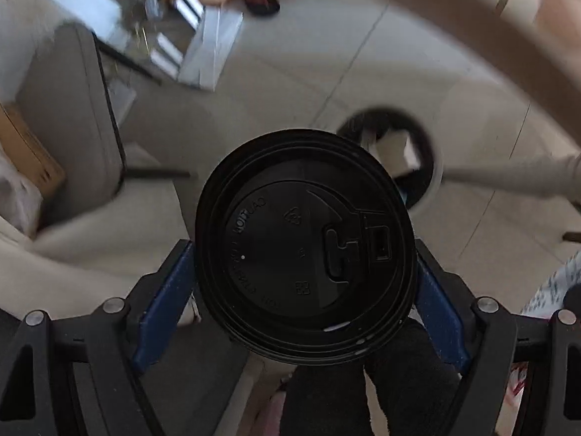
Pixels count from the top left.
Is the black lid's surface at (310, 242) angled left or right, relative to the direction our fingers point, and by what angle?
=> left by 8°
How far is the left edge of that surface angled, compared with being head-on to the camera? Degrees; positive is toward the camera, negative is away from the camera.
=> -4
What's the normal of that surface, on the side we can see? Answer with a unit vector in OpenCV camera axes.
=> [-0.14, -0.05, -0.99]
